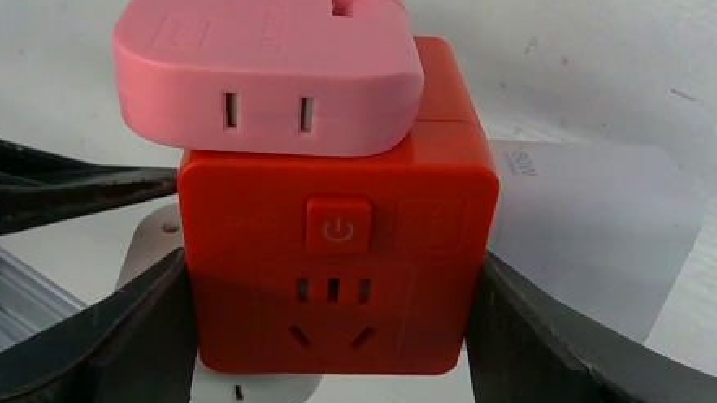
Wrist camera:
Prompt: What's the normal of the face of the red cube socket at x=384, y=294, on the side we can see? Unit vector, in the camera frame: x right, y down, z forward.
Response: (0.05, 0.59, -0.81)

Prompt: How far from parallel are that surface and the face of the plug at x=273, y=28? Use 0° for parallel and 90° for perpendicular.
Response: 84 degrees

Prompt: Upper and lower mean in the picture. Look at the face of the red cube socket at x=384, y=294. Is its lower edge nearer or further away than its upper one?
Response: Further away

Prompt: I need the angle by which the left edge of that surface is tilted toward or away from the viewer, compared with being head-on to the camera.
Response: 6 degrees toward the viewer

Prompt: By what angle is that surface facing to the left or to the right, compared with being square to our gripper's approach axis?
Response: 2 degrees to the right

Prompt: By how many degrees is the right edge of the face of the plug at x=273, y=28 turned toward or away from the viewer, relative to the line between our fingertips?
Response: 5 degrees away from the viewer

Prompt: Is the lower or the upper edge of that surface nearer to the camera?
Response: The lower edge

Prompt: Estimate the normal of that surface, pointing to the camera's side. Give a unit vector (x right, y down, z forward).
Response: (0.10, -0.74, -0.66)

